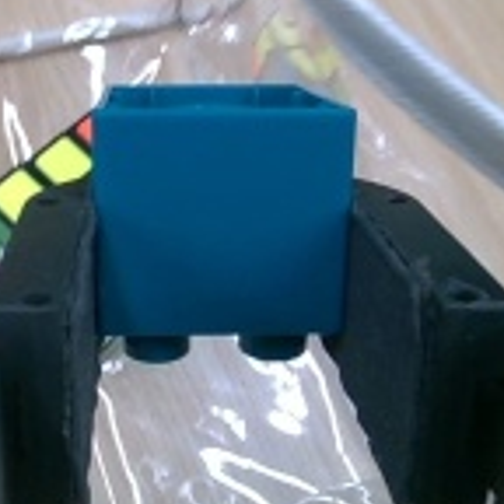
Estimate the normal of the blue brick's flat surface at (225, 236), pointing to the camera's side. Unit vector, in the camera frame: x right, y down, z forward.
x=0.13, y=0.29, z=-0.95

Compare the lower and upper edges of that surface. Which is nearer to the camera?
the upper edge

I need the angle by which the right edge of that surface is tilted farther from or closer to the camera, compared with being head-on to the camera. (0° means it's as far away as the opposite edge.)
farther from the camera by 6°

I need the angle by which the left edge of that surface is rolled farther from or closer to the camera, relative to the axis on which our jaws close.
0°

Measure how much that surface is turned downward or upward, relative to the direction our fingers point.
upward by 6°

